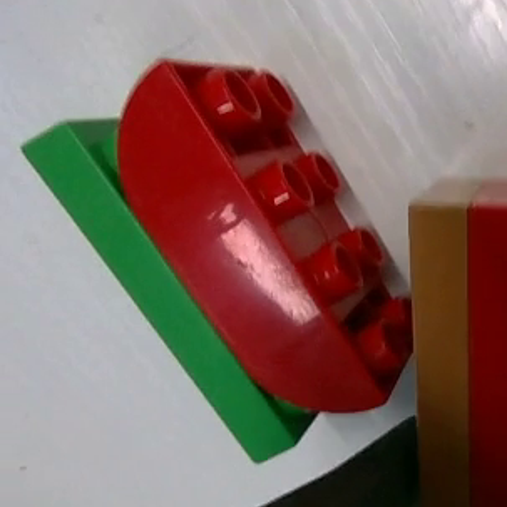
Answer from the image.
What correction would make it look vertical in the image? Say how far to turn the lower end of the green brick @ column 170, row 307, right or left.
Turn it left by 37 degrees

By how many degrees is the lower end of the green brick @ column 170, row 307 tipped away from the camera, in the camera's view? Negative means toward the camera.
2

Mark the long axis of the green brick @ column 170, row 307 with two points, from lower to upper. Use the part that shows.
column 278, row 455 and column 39, row 132

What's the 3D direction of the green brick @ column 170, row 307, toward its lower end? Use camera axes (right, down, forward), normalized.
(0.52, 0.86, 0.02)

